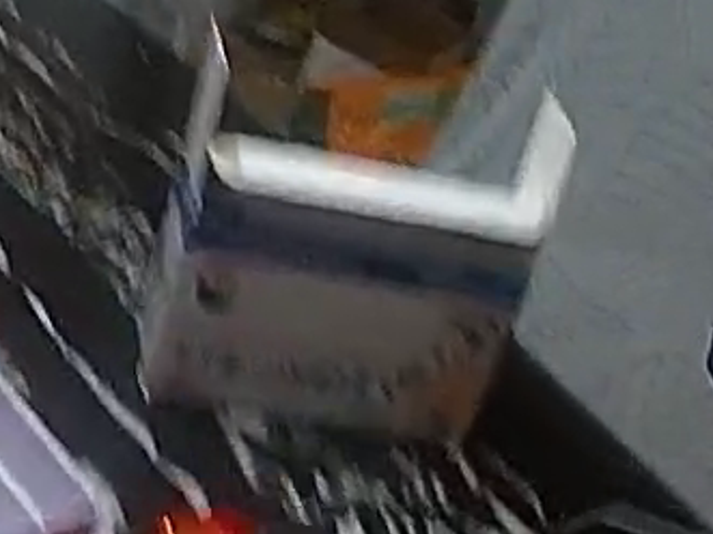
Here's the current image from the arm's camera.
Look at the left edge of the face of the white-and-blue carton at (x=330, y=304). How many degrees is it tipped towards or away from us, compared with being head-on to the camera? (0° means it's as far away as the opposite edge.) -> towards us by 9 degrees
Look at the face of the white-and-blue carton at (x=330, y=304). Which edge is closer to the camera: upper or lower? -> the upper edge
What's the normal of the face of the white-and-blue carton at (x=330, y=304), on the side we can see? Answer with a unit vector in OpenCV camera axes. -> [0.15, 0.54, -0.83]
